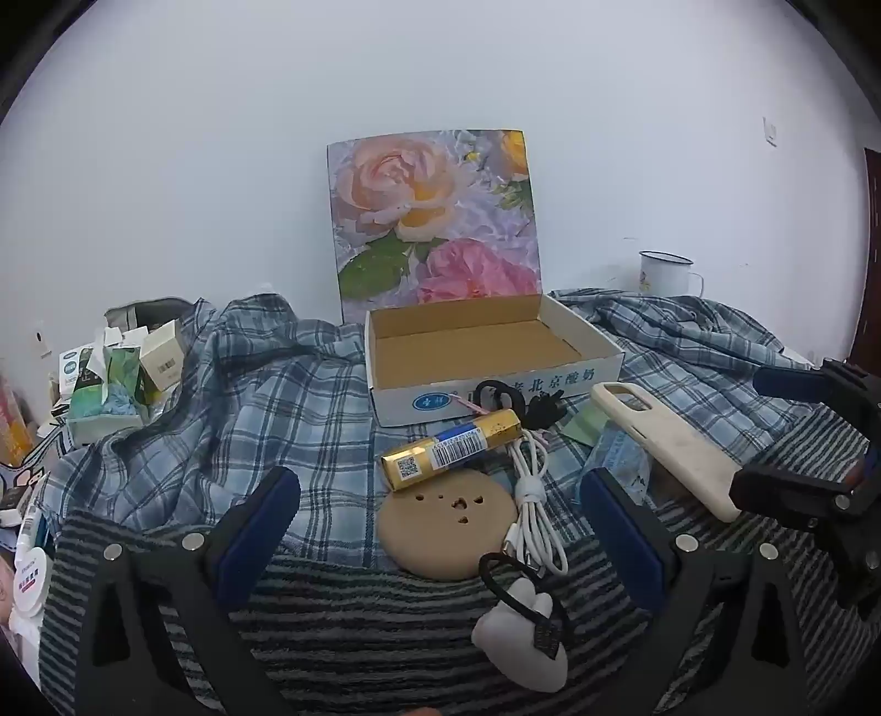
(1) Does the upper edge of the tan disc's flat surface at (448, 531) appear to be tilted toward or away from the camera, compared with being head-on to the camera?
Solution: Away
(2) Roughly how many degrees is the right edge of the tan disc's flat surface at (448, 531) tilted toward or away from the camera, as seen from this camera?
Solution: 2° toward
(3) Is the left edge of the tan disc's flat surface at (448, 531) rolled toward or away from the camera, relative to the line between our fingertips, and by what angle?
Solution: 3° away
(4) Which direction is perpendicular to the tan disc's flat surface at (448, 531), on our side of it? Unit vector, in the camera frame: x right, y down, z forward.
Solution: [-0.04, -0.90, -0.44]
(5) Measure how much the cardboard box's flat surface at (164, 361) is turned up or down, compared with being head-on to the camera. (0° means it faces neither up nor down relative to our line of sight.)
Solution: 15° down
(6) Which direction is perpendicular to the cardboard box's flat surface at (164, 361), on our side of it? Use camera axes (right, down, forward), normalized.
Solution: [0.60, 0.26, -0.76]
